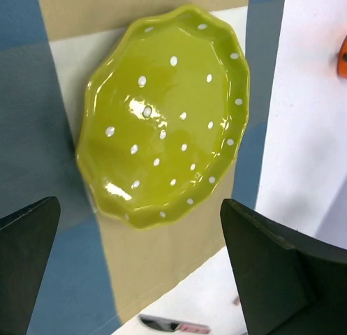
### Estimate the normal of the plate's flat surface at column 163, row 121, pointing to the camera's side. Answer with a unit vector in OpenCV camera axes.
x=0.66, y=0.37, z=-0.65

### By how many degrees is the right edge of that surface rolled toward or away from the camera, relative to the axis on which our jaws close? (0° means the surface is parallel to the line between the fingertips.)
37° away

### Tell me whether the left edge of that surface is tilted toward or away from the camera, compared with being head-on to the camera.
Toward

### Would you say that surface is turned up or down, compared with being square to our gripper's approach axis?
Up

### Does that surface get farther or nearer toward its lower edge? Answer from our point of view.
Farther

